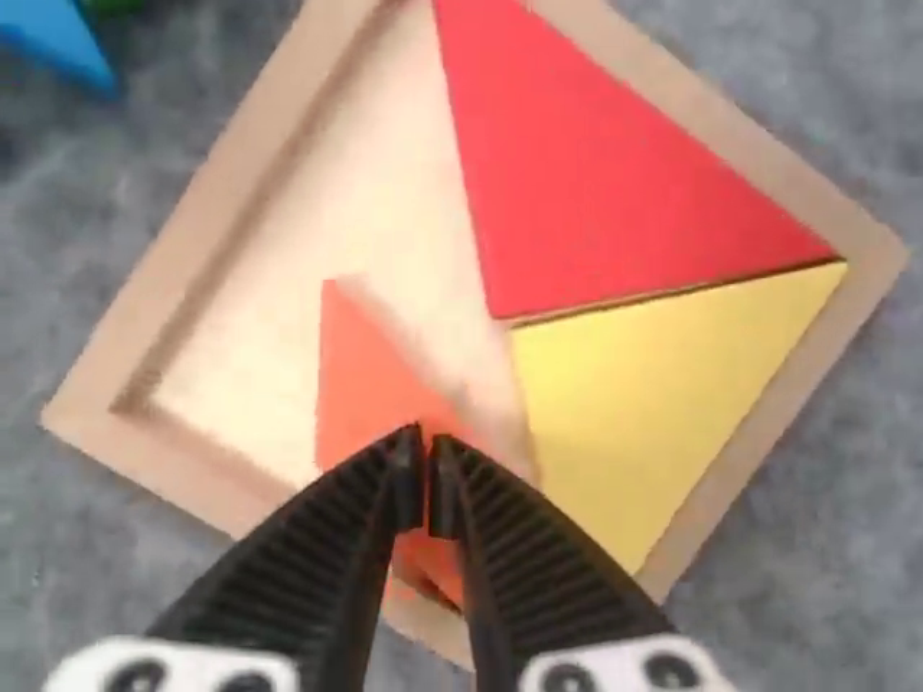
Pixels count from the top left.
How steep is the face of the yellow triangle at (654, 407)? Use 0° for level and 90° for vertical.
1 deg
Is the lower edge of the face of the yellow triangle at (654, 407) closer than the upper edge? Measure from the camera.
no
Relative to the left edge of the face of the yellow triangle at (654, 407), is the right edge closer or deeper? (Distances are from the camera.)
deeper
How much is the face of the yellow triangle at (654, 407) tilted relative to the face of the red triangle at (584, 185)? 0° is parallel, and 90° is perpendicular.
2 deg
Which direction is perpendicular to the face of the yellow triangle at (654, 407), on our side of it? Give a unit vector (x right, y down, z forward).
(0.09, 0.14, -0.99)
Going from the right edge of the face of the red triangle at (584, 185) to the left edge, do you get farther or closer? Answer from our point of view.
closer
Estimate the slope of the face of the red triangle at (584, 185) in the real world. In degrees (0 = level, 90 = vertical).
1 deg
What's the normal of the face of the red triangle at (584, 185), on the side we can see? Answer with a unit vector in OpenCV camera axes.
(0.11, 0.11, -0.99)
